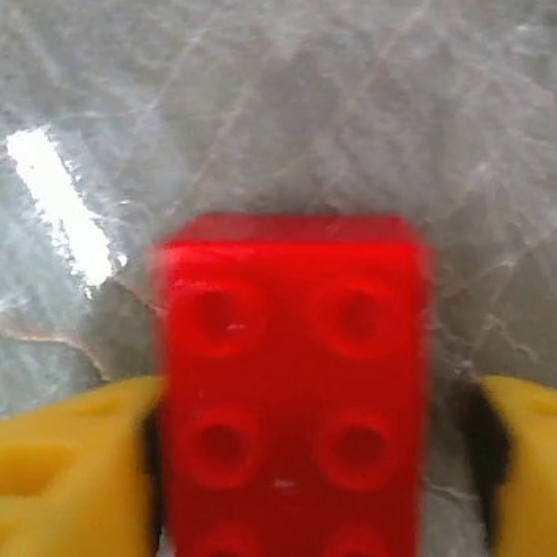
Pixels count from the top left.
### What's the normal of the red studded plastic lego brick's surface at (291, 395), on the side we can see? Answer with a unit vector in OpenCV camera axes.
[-0.10, 0.29, -0.95]

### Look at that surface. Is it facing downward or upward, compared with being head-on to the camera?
downward

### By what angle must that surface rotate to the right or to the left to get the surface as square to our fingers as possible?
turn it to the right by 2 degrees

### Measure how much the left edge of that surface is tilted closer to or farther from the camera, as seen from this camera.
farther from the camera by 5 degrees

